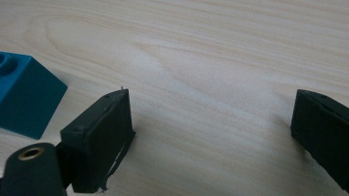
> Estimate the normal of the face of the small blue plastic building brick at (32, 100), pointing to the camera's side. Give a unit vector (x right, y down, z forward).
(0.98, 0.17, -0.15)
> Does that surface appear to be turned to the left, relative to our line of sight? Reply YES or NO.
NO
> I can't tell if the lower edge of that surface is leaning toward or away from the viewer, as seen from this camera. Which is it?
away
